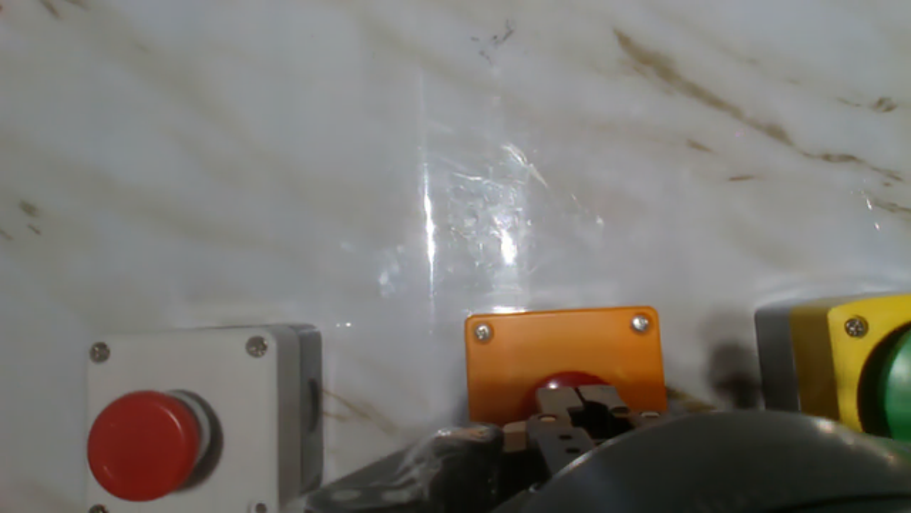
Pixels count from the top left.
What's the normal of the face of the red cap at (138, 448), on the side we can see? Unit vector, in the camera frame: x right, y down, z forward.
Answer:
(0.01, -0.09, -1.00)
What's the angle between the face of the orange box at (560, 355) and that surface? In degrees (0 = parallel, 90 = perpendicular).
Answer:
4 deg.
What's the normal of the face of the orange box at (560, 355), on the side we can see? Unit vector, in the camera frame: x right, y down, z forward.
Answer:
(-0.04, -0.14, -0.99)
